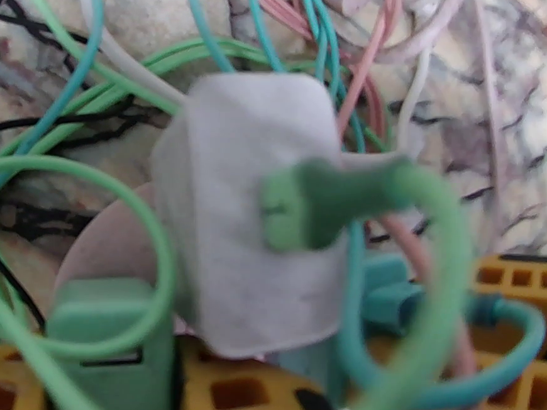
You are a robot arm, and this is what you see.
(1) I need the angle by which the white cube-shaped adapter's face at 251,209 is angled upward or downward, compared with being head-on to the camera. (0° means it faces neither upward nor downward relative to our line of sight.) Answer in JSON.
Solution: {"direction": "up", "degrees": 4}
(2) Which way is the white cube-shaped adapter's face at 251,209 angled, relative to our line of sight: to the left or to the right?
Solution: Right
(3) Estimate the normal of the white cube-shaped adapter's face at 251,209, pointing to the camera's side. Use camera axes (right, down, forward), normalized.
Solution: x=0.41, y=-0.08, z=-0.91
